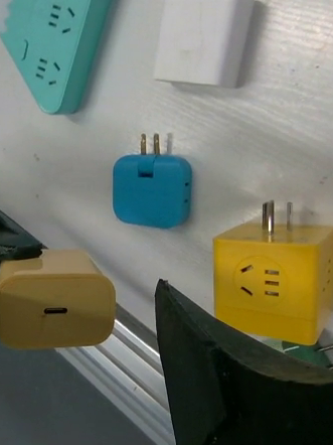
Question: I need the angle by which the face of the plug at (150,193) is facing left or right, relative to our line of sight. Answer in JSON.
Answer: {"direction": "left", "degrees": 31}

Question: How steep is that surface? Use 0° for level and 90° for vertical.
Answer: 1°

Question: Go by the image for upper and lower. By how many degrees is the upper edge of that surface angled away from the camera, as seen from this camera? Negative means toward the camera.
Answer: -7

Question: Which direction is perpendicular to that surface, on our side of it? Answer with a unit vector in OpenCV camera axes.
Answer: (-0.48, 0.16, -0.86)

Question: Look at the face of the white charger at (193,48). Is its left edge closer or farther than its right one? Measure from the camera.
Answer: farther

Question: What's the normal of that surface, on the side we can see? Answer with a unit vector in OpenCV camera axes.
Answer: (-0.48, 0.18, -0.86)

